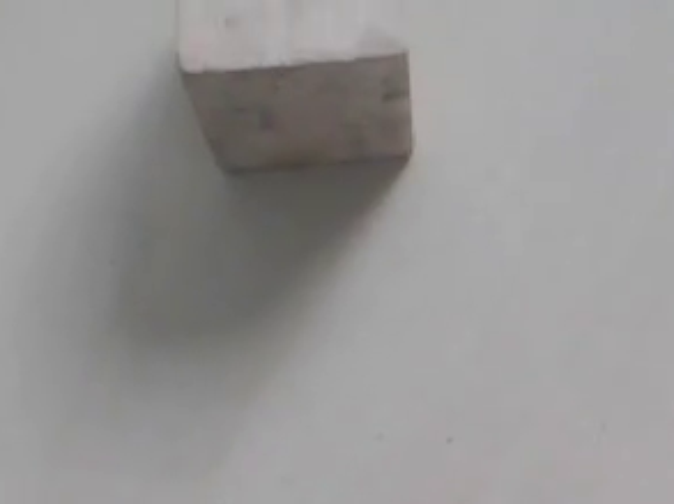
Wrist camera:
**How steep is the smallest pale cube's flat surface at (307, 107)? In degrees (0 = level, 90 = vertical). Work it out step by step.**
Normal (right, down, forward): (0.04, 0.93, -0.37)
Up: (-0.09, -0.31, -0.95)
Result: 87 degrees.

